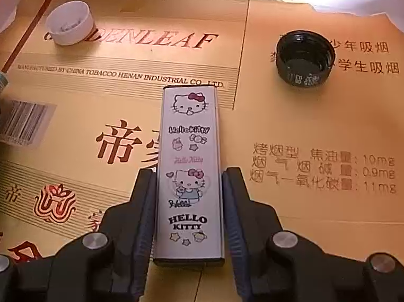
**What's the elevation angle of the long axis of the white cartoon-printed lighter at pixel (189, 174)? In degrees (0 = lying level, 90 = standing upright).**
2 degrees

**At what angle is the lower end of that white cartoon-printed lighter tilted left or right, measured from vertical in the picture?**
left by 1 degree

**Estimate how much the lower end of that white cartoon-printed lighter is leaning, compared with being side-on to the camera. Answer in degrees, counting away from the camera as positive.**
-25

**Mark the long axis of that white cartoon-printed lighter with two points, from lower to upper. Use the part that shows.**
(188, 263) and (190, 84)

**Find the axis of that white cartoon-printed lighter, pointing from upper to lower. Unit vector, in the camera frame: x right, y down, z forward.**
[0.01, 0.89, -0.45]

